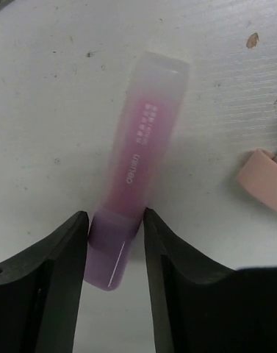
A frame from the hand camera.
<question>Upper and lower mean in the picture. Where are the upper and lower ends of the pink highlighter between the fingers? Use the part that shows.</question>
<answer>[165, 56] and [97, 288]</answer>
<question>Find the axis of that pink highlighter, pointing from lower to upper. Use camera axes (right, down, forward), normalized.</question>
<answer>x=0.28, y=-0.94, z=-0.18</answer>
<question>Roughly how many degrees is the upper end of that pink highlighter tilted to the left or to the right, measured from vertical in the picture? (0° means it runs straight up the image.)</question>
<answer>right by 16°</answer>
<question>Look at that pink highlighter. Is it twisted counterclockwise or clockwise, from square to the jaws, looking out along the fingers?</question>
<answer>CW</answer>
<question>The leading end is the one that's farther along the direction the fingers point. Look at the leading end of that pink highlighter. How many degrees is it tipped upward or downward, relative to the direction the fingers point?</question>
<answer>up by 52°</answer>
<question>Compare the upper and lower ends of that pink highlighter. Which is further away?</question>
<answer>lower</answer>
